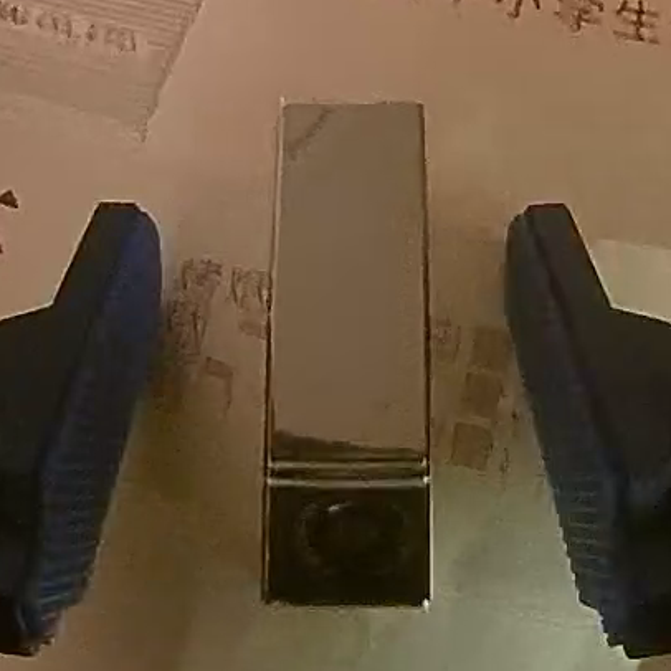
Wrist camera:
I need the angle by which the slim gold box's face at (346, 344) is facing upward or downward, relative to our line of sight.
12 deg up
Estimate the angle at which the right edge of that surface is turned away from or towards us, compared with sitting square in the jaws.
1 deg towards
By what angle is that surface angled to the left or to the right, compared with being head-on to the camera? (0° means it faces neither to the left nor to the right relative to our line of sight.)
0 deg
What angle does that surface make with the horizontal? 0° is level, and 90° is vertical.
2 deg
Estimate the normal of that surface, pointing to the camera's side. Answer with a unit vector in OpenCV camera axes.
(-0.01, -0.22, -0.97)
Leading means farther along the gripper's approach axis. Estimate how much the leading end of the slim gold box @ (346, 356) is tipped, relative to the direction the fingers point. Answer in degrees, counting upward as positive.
42
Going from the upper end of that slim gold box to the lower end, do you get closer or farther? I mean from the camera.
closer
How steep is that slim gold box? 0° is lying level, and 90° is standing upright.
2 deg
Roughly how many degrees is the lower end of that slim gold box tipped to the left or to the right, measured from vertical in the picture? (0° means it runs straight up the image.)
1 deg right
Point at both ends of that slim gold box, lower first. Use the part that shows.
(349, 608) and (343, 102)
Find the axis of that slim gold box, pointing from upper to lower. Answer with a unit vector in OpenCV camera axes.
(0.01, 0.97, -0.22)
